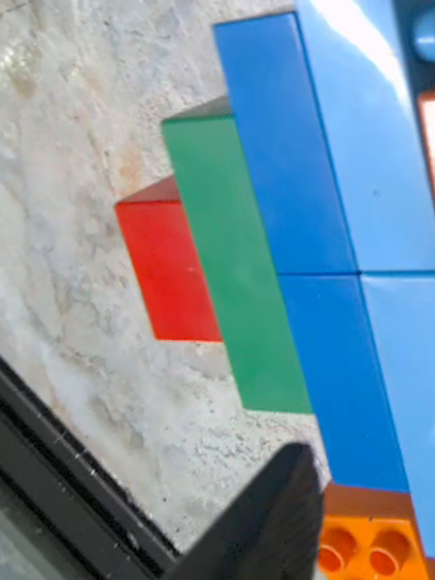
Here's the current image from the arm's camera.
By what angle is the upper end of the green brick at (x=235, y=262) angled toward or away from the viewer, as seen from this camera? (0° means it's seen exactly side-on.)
Toward the viewer by 20 degrees.
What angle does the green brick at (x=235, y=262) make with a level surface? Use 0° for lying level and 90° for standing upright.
1 degree.
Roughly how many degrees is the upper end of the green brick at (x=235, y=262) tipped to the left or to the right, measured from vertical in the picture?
To the left by 15 degrees.
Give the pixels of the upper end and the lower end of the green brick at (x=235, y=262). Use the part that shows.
(x=193, y=105) and (x=280, y=426)
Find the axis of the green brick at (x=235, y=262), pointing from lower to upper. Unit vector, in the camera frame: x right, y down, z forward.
x=-0.29, y=-0.89, z=-0.35
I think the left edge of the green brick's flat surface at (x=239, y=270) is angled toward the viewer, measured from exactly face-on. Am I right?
Nope.
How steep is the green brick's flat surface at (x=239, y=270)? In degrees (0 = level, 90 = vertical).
1 degree.
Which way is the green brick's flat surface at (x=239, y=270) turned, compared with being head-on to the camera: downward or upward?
Downward.
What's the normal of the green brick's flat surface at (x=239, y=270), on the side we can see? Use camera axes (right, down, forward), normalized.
x=-0.61, y=0.46, z=-0.65
